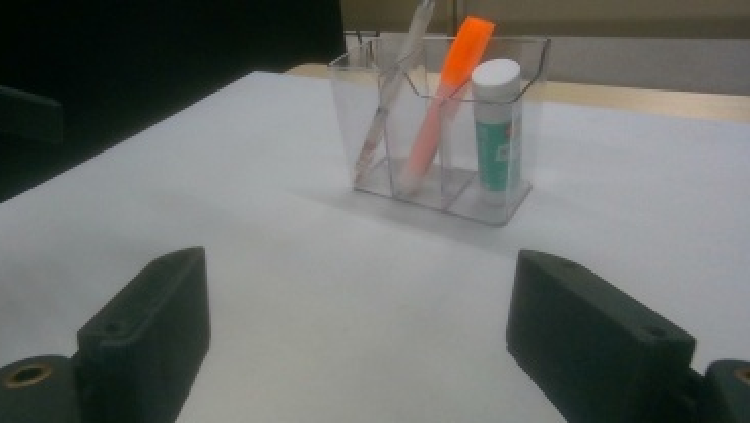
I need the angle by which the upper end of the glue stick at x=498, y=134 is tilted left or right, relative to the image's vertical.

Left by 4°.

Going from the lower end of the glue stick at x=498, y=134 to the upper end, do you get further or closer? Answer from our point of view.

Closer.

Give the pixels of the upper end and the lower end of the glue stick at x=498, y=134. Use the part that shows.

x=492, y=60 and x=502, y=204

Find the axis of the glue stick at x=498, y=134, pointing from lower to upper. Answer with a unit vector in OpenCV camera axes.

(-0.22, -0.80, -0.56)

